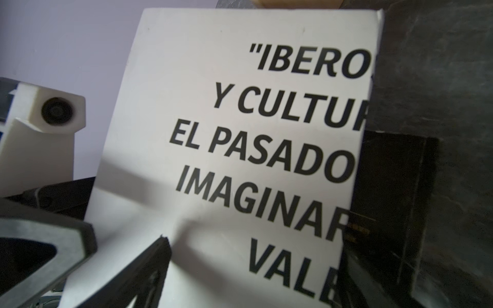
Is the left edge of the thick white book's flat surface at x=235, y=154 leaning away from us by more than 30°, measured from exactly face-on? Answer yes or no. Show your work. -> Normal (right, down, forward): x=-0.28, y=-0.07, z=-0.96
Result: No
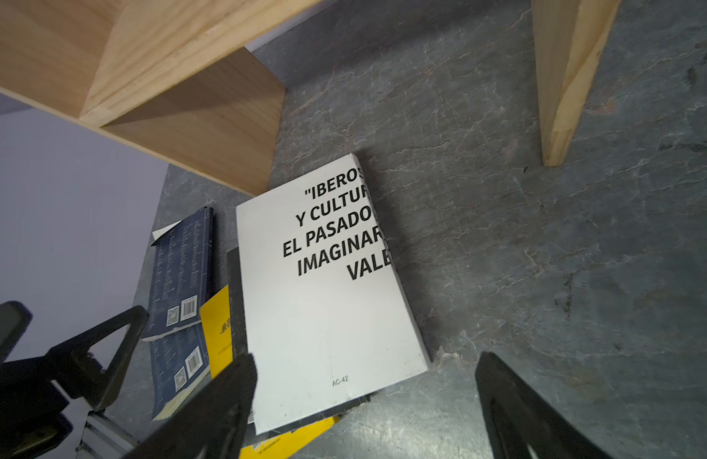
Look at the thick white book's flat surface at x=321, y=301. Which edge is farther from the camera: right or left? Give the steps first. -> Normal (right, down, forward): x=-0.30, y=-0.37, z=-0.88
Result: Left
